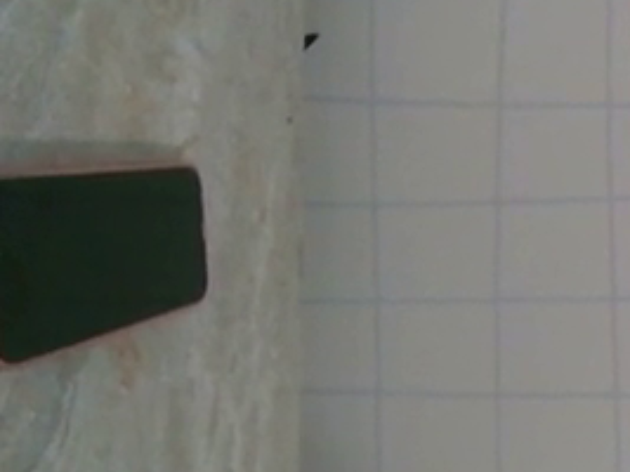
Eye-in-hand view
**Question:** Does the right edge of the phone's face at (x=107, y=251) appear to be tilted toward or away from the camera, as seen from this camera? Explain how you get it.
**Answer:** Normal (right, down, forward): (0.92, -0.02, -0.40)
Result: Away from the camera.

